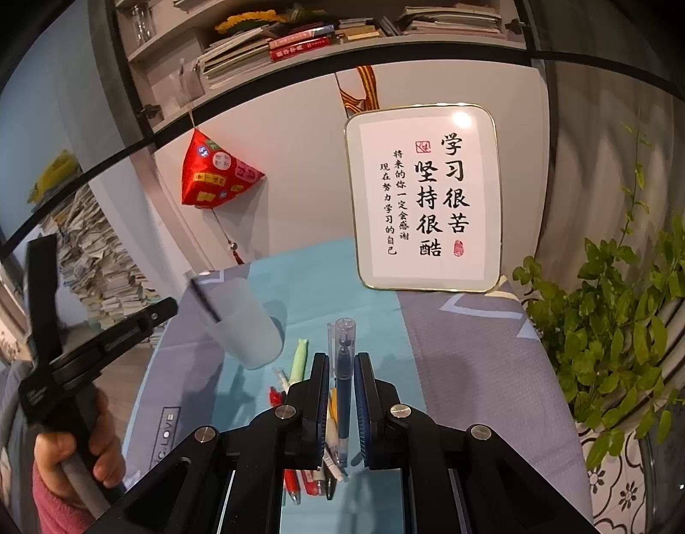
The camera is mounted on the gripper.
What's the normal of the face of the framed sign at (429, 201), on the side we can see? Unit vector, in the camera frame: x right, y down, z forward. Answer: x=-0.36, y=0.26, z=-0.90
